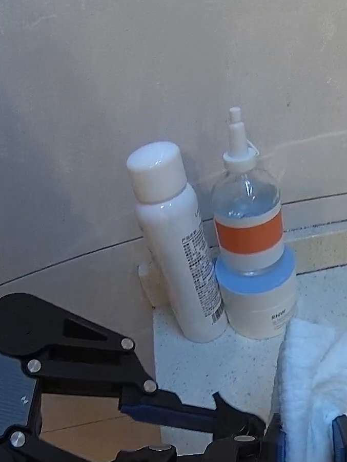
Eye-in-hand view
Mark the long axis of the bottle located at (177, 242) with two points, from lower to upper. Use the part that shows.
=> (209, 340) and (151, 143)
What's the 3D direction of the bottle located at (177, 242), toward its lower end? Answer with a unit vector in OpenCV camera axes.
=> [0.25, 0.80, 0.55]
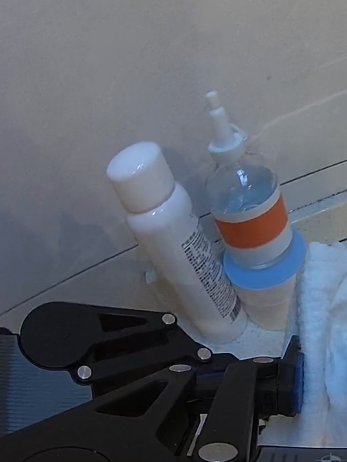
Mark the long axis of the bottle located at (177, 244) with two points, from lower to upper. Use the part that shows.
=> (234, 338) and (127, 147)
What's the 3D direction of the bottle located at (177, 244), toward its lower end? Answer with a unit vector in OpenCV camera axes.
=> [0.40, 0.72, 0.57]
